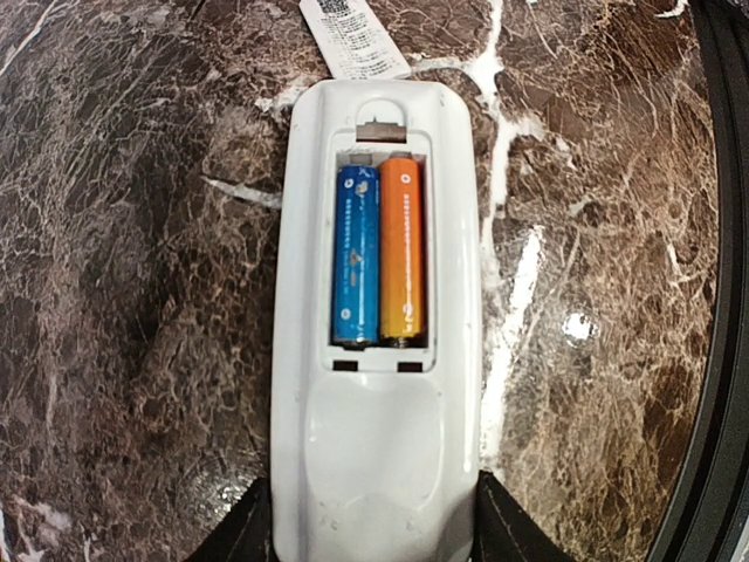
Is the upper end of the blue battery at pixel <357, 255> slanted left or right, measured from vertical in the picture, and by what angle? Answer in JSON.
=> {"direction": "right", "degrees": 2}
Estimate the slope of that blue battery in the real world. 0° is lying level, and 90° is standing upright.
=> 1 deg.
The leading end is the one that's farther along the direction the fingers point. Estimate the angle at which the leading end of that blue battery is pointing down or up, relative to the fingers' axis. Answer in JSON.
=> {"direction": "up", "degrees": 54}
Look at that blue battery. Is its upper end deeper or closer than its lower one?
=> Deeper.
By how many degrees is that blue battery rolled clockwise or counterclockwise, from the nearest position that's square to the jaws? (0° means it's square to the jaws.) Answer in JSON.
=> {"direction": "clockwise", "degrees": 3}
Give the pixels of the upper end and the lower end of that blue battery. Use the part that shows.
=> <360, 165> and <354, 346>
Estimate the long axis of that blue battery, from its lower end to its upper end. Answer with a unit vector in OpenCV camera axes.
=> x=0.02, y=-0.98, z=0.21
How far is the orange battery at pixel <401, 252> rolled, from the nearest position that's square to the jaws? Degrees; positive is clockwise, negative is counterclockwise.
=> 0
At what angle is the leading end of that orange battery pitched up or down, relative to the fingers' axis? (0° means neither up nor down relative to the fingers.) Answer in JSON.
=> {"direction": "up", "degrees": 56}
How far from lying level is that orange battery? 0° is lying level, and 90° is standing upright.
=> 0 deg.
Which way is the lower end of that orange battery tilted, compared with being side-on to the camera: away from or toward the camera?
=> Toward.
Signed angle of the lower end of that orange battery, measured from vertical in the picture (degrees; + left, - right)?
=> -2
